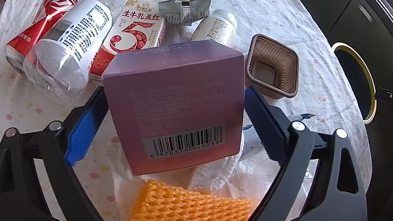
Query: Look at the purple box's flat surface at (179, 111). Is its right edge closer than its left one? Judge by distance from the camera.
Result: No
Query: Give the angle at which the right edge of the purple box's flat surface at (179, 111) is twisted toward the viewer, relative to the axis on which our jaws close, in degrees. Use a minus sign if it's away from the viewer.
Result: -7
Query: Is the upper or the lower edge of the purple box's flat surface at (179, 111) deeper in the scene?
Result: The lower edge
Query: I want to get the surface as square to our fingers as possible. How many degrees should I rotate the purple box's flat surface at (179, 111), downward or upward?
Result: Turn it 7 degrees downward
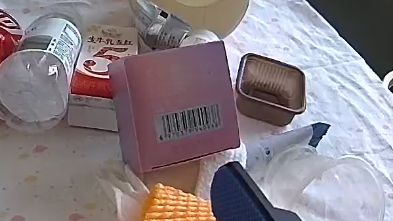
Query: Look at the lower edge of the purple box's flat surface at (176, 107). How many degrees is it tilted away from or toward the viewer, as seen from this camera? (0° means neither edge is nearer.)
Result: 1 degree away from the viewer
